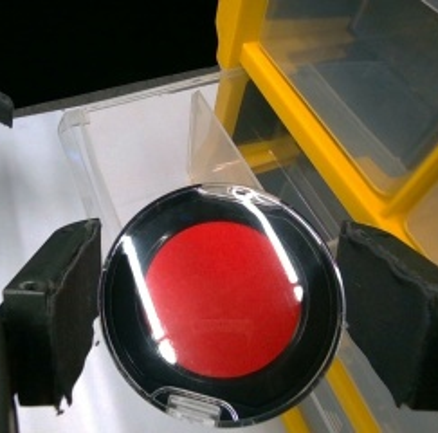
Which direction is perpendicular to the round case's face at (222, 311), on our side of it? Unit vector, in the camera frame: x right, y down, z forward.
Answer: (0.00, -0.32, -0.95)
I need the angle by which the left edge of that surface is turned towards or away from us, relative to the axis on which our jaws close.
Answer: away from us by 6°
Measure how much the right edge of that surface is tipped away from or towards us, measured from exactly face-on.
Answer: away from us by 1°
